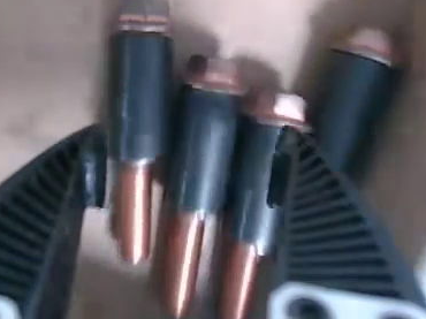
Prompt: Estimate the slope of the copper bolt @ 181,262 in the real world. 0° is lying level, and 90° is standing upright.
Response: 5°.

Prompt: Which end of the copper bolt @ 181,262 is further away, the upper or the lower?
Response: The lower end.

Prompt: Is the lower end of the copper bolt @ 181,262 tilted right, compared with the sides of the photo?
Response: No.

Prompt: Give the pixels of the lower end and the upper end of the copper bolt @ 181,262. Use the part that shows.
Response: 174,317 and 189,211

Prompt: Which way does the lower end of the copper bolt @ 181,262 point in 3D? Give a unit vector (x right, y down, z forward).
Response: [-0.15, 0.95, 0.27]

